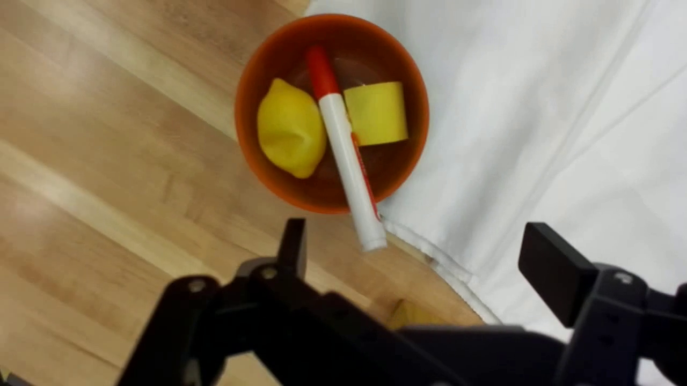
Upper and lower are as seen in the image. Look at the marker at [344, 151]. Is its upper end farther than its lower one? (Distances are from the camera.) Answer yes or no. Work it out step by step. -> Ends: upper [313, 46]; lower [374, 250]
Axis, lower to upper (right, down, forward): [-0.28, -0.95, 0.14]
Result: Yes.
